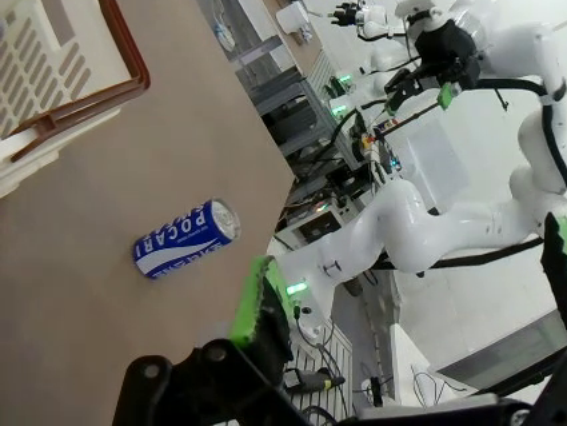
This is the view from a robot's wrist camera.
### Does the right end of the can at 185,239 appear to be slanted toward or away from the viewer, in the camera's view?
Toward.

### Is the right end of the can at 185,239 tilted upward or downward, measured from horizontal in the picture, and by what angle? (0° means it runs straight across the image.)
Up by 27 deg.

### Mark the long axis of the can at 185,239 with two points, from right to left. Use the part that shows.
235,214 and 135,264

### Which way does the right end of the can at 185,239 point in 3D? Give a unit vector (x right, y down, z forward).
[0.83, -0.41, -0.37]

